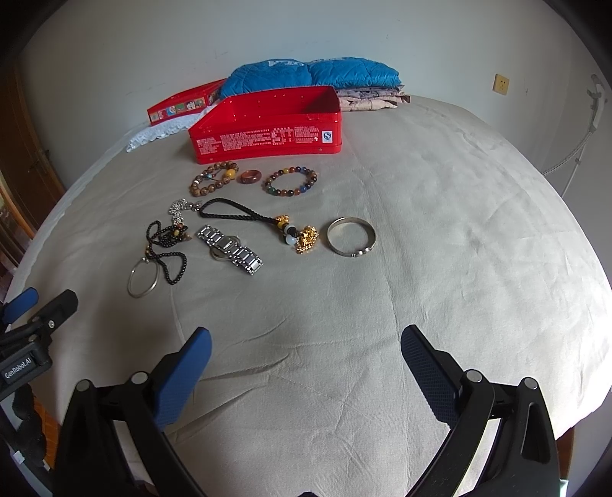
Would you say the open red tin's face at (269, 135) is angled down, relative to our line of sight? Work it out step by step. Normal (right, down, forward): [-0.04, 0.75, -0.66]
Result: yep
